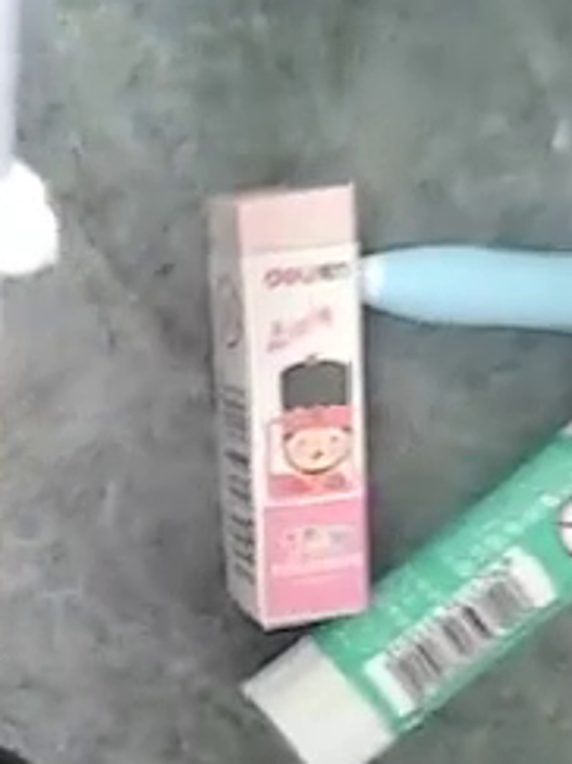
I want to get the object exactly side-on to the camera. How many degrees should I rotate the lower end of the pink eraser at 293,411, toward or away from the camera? Turn it 7 degrees toward the camera.
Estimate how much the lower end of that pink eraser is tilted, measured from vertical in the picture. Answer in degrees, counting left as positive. -2
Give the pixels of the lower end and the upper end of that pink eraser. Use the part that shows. 299,626 and 287,189
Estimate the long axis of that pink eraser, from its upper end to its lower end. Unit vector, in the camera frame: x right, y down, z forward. (0.04, 0.99, 0.10)
